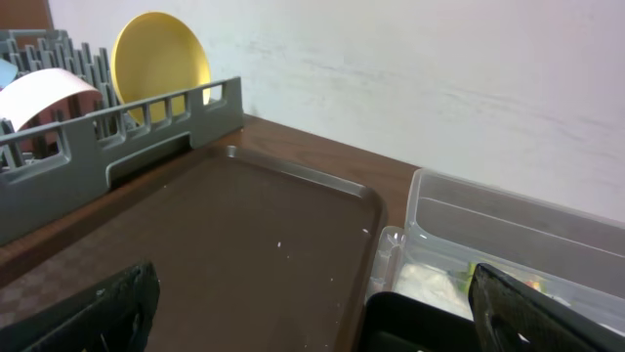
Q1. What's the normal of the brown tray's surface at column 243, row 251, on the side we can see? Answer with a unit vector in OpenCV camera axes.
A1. [0.16, -0.86, -0.49]

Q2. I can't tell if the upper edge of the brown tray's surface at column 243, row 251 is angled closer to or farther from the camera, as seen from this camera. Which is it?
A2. Farther.

